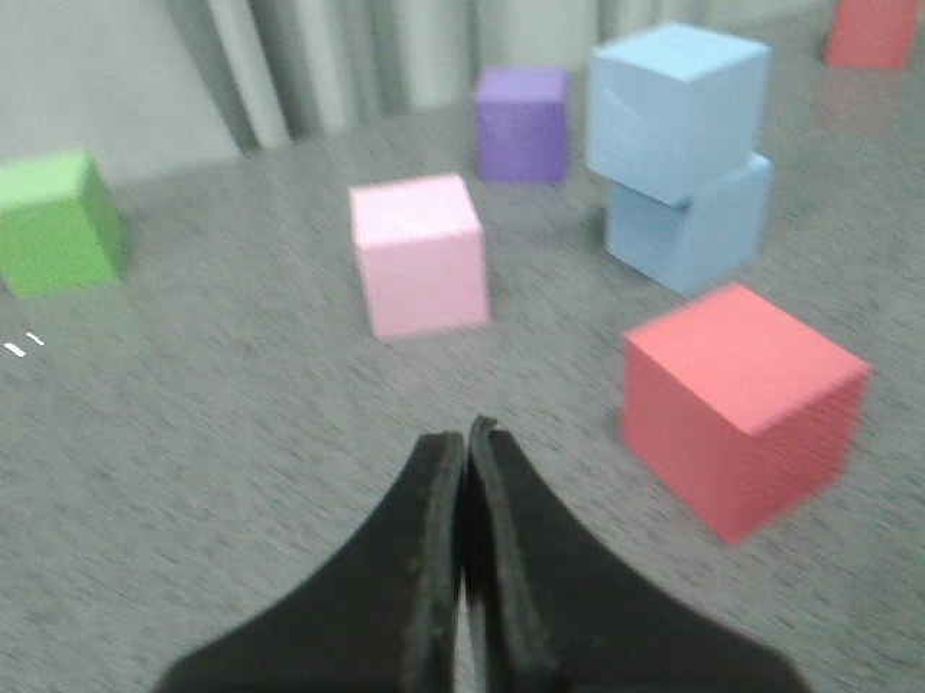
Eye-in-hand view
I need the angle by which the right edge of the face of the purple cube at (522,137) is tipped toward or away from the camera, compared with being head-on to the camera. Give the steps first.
Normal (right, down, forward): x=-0.22, y=0.65, z=-0.72
Result: 10° toward
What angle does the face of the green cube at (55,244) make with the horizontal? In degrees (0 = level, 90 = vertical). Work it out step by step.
Normal (right, down, forward): x=0.26, y=0.62, z=-0.74
Up: x=-0.09, y=-0.76, z=-0.64
Result: 89°
